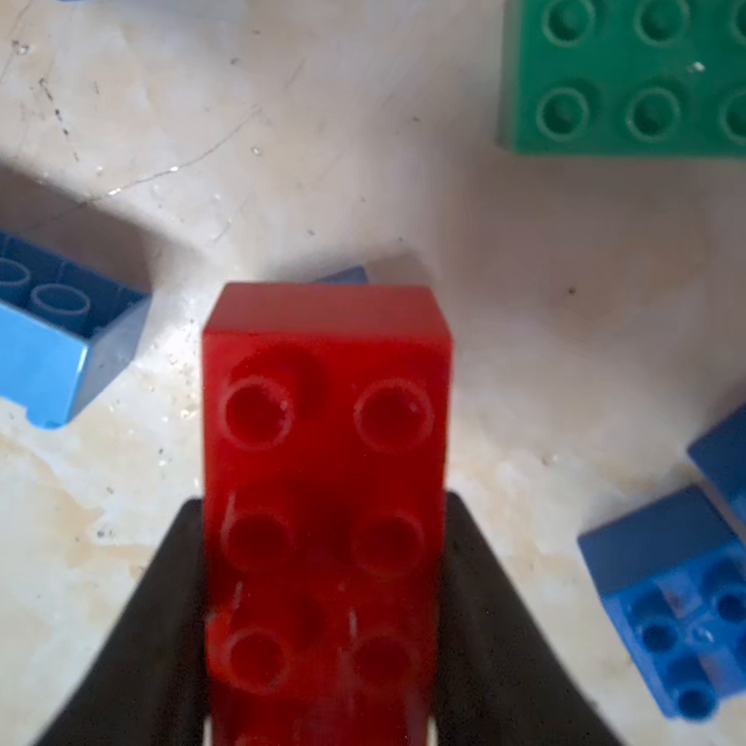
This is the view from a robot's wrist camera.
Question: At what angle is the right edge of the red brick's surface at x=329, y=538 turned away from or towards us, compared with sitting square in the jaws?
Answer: 1 degree towards us

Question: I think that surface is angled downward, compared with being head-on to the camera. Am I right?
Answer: Yes

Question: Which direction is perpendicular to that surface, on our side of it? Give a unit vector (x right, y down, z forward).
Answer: x=0.07, y=0.33, z=-0.94

